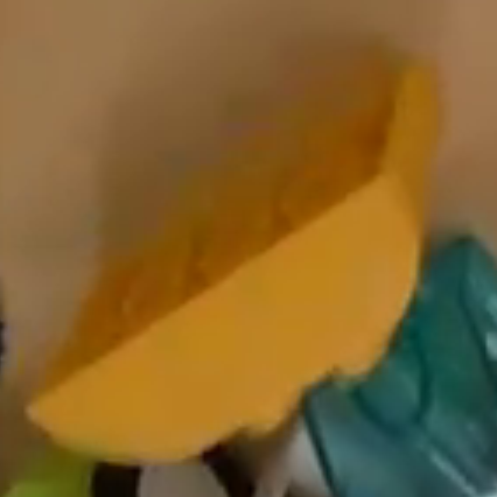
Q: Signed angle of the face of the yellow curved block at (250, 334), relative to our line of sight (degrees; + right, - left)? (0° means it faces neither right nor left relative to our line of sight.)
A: -17
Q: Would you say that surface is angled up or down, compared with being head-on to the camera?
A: down
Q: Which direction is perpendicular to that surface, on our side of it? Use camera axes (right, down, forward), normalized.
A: (-0.23, 0.59, -0.77)
